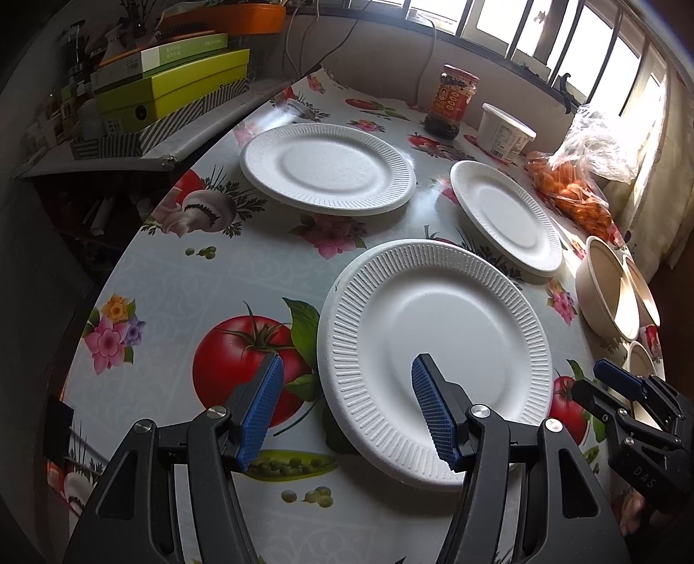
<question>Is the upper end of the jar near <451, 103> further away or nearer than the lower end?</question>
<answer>nearer</answer>
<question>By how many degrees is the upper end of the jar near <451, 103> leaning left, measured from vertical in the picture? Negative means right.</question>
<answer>-20</answer>
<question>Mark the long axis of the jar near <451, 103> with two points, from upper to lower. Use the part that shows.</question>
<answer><462, 70> and <439, 136></answer>
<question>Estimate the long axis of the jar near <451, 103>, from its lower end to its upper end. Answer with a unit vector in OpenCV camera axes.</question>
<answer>[0.15, -0.58, -0.80]</answer>
